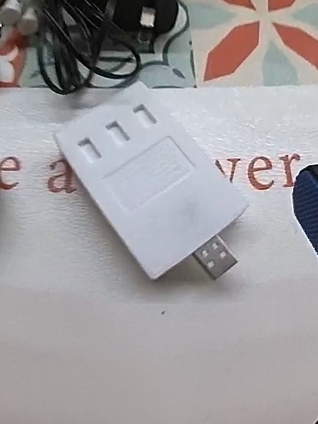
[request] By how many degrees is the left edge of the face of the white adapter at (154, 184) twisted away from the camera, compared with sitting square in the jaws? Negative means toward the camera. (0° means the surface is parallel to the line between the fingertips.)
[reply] 2
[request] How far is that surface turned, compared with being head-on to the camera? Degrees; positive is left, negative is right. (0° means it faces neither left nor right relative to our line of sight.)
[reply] -1
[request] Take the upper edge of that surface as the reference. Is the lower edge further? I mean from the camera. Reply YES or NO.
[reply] NO
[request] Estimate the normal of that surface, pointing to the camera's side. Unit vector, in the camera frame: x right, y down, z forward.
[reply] [0.03, -0.26, -0.97]
